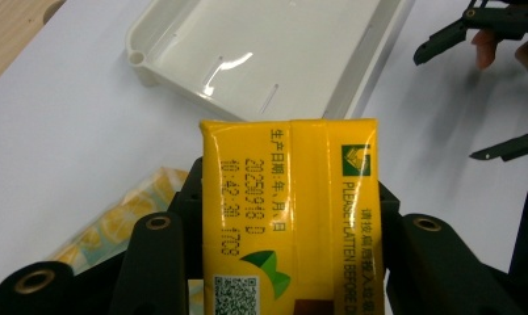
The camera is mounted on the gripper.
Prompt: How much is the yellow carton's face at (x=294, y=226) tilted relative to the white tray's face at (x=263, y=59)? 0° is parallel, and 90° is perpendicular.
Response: 12°

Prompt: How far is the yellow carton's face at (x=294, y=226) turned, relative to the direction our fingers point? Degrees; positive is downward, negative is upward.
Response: -21

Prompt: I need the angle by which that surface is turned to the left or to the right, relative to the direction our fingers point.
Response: 1° left

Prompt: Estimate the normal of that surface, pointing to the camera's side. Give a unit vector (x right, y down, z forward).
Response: [0.04, -0.07, -1.00]

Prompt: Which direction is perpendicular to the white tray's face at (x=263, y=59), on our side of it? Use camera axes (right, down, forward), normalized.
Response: [0.08, -0.28, -0.96]

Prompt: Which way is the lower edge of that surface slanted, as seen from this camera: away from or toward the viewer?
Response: Toward

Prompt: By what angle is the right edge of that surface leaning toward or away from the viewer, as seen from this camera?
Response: 5° away

